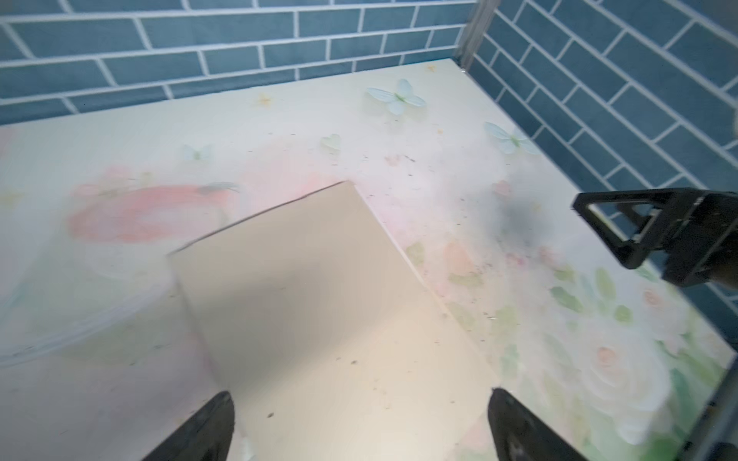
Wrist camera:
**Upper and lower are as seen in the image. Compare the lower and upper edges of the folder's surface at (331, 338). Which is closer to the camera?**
Lower

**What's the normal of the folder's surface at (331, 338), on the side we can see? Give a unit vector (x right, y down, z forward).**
[0.23, -0.52, -0.82]

